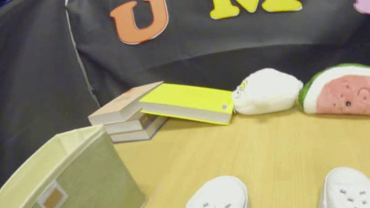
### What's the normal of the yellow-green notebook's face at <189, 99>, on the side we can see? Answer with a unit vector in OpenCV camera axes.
(0.02, -0.89, -0.46)

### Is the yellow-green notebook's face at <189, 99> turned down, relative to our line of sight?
No

